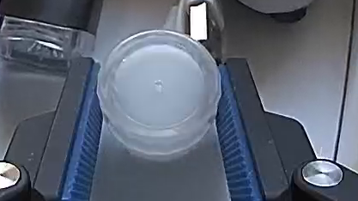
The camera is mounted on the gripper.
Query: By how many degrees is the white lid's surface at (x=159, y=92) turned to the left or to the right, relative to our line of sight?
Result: 6° left.
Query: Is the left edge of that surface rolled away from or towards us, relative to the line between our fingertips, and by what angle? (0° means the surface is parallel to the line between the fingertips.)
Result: 6° away.
